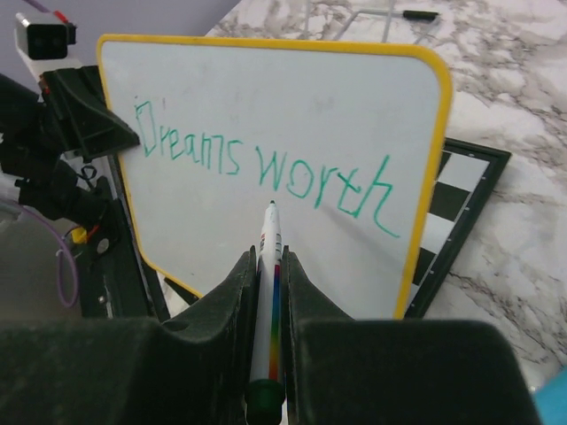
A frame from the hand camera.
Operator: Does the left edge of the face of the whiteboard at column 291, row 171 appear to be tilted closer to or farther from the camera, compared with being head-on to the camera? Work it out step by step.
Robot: Normal (right, down, forward): (-0.61, 0.34, -0.72)
Result: farther
